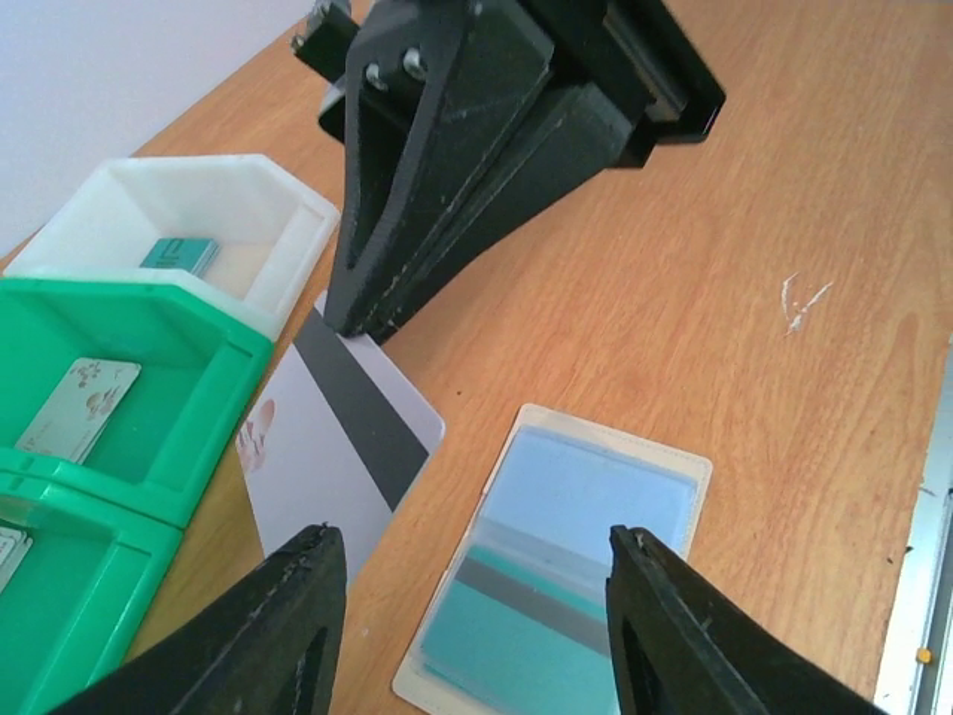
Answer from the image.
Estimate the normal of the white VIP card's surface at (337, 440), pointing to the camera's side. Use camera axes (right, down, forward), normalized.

[-0.70, -0.36, -0.61]

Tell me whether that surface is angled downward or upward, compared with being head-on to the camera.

Upward.

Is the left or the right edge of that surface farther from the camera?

The left edge.

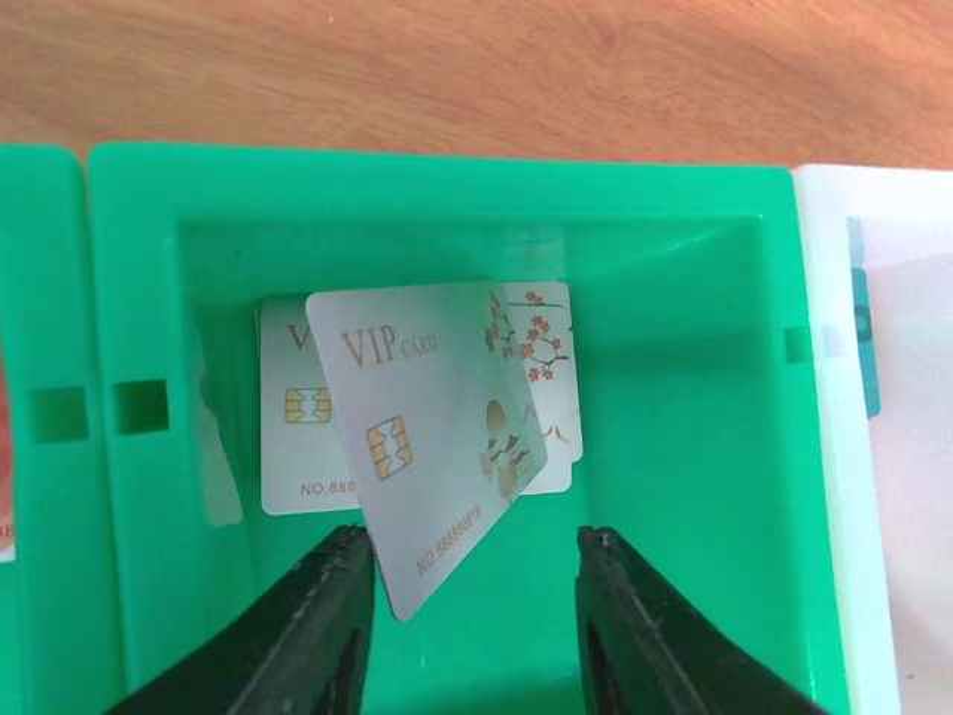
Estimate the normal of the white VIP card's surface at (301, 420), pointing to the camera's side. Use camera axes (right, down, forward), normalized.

[0.35, -0.03, -0.94]

